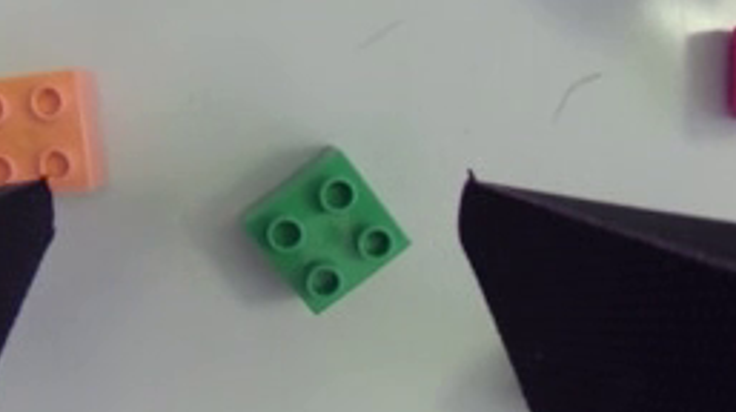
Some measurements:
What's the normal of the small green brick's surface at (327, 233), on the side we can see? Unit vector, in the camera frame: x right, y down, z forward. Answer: (0.17, 0.16, -0.97)
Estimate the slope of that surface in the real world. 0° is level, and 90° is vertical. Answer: 1°
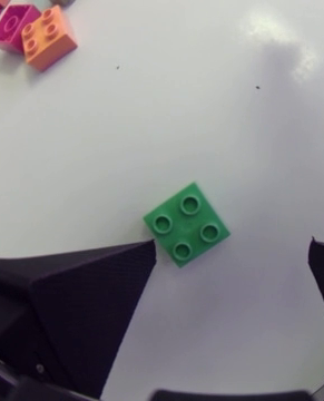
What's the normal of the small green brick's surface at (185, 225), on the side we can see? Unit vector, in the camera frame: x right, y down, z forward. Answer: (-0.19, 0.12, -0.97)
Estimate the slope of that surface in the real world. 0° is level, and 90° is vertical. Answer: 2°
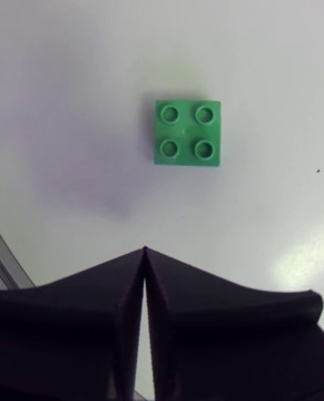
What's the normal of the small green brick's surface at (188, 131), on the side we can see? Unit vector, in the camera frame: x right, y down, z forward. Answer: (-0.13, 0.18, -0.98)
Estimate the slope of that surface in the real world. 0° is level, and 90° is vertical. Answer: 1°
